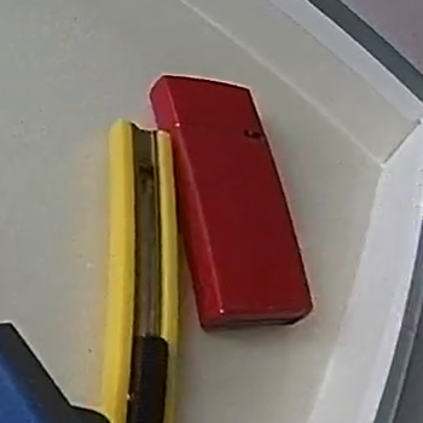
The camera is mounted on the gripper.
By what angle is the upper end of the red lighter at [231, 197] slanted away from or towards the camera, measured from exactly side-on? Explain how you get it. Ends: upper [197, 63]; lower [253, 334]
Axis, lower to upper (right, down, forward): (-0.19, -0.88, 0.43)
Result: 27° away from the camera
